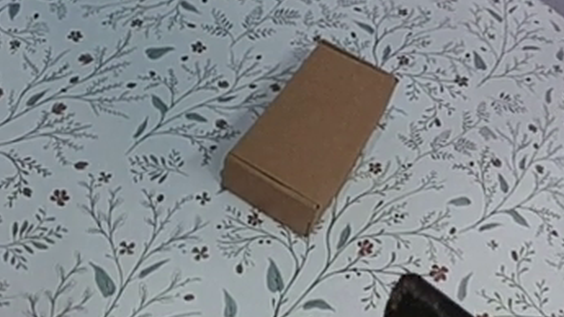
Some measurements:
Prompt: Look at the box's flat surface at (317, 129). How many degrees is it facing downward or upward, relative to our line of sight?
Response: 37° up.

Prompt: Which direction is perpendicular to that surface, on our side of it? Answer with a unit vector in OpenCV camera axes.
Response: x=0.17, y=-0.55, z=-0.82

